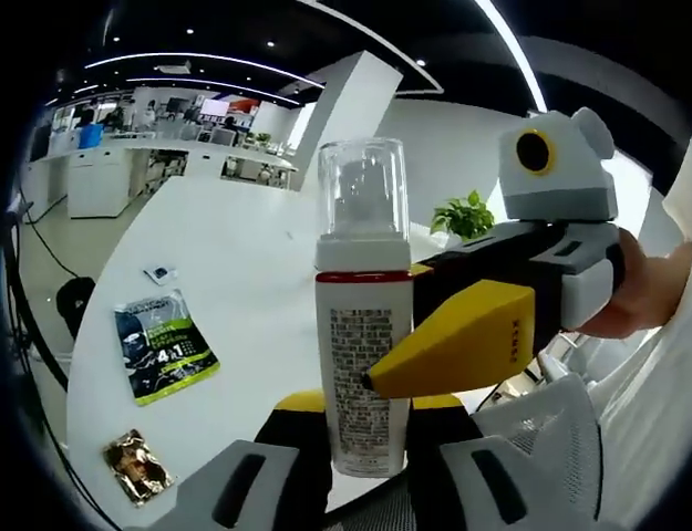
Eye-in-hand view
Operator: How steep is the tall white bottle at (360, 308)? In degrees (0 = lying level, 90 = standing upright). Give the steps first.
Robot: Ends: lower (358, 476); upper (364, 138)
Axis, upper to lower (right, down, forward): [-0.02, 1.00, 0.00]
Up: [0.34, -0.85, -0.41]
Result: 59°
